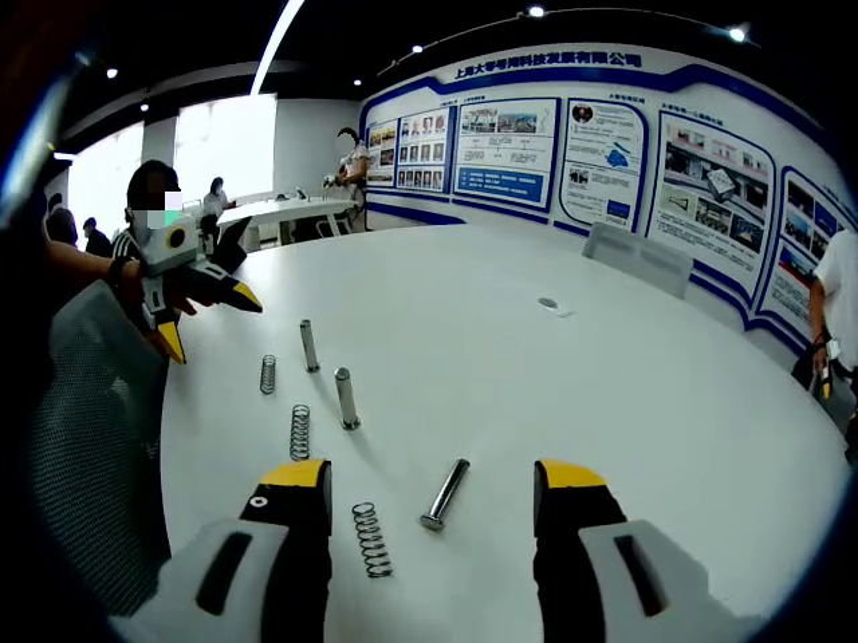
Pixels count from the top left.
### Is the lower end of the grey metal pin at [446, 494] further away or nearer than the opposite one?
nearer

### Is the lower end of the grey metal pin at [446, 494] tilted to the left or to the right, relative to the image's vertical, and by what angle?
left by 28 degrees

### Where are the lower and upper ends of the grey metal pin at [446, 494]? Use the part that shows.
[427, 528] and [464, 459]

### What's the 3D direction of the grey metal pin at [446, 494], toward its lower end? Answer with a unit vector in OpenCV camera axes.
(-0.42, 0.32, -0.85)

